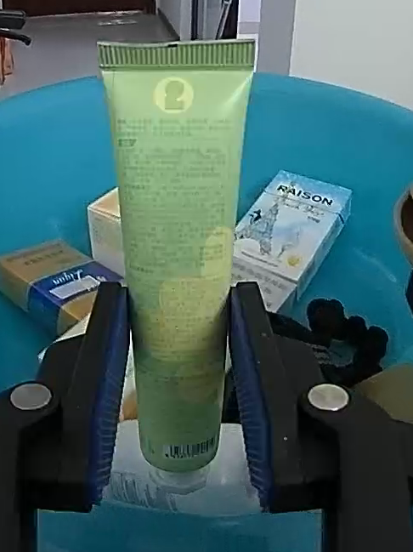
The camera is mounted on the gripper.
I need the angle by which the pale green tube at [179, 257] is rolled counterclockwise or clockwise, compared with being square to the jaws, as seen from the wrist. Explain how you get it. Ends: upper [176, 41]; lower [182, 470]
Axis, lower to upper (right, down, forward): [0.00, -0.91, -0.41]
Fingers: [-0.06, -0.47, 0.88]
Result: 1 degree counterclockwise
